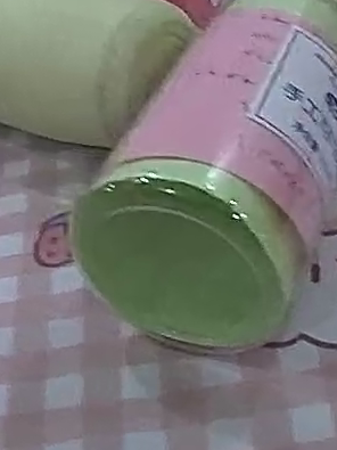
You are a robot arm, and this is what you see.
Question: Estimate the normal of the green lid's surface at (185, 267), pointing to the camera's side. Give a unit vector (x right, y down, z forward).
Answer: [-0.35, 0.61, -0.71]

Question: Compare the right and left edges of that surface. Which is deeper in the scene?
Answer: the left edge

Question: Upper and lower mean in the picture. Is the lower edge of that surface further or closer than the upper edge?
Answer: further

